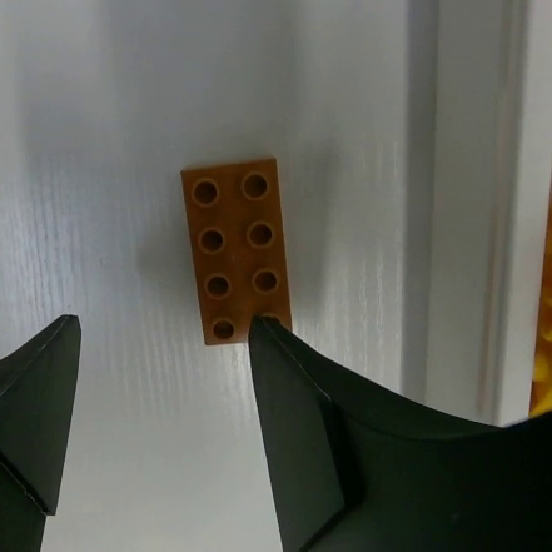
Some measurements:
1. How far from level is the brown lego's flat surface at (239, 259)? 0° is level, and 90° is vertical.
4°.
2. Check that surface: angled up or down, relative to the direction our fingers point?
Up.
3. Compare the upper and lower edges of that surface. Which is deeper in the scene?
The lower edge.
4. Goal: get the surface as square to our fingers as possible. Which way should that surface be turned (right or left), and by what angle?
Turn it right by 4°.
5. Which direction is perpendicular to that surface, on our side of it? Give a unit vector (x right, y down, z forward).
(0.16, 0.28, -0.95)
